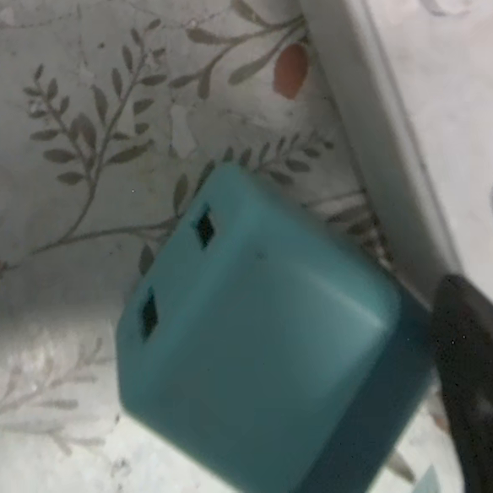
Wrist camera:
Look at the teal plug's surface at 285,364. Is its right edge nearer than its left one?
No.
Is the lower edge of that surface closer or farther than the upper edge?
Farther.
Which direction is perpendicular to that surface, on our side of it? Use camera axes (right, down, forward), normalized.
(0.19, 0.33, -0.92)
